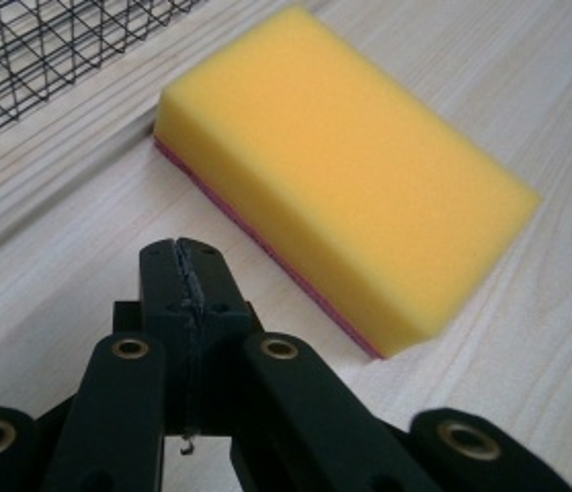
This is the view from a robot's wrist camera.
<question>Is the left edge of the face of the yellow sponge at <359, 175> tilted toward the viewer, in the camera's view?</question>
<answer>Yes</answer>
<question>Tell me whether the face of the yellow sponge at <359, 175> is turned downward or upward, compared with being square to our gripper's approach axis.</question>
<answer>Upward</answer>
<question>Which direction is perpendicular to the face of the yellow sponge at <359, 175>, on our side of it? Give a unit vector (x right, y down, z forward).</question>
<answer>x=0.39, y=-0.38, z=-0.84</answer>
